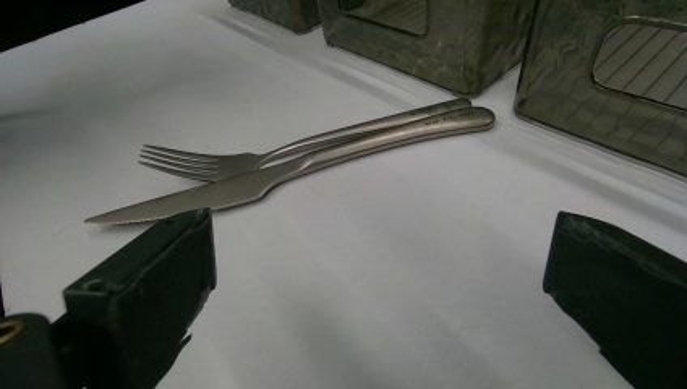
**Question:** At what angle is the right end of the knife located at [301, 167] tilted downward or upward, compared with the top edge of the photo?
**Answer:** 17° upward.

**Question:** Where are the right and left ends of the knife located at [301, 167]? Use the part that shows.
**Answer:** [492, 108] and [91, 232]

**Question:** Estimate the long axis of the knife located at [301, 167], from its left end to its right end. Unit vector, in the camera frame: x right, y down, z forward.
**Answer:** [0.95, -0.30, 0.07]

